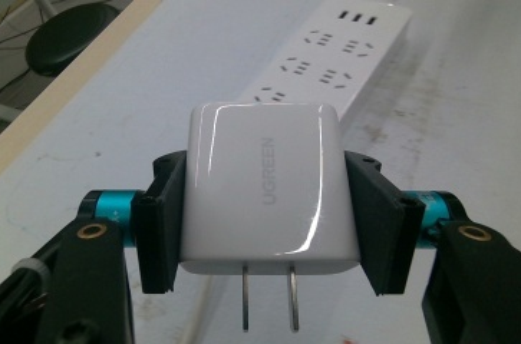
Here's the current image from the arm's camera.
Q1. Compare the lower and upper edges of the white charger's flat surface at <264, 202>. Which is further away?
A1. the upper edge

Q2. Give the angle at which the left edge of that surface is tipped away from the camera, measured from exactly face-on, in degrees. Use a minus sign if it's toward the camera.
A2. -1

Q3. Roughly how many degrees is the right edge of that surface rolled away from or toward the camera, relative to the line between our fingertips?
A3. 4 deg toward the camera

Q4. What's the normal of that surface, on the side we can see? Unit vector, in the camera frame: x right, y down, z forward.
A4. (0.01, -0.39, -0.92)

